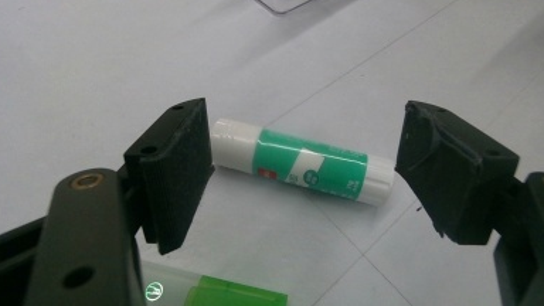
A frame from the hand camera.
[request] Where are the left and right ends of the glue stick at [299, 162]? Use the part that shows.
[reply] [209, 139] and [391, 186]
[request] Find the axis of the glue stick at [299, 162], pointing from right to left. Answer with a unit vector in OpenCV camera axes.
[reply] x=-0.96, y=-0.24, z=0.15
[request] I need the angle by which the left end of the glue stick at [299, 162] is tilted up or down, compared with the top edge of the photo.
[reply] Up by 14°
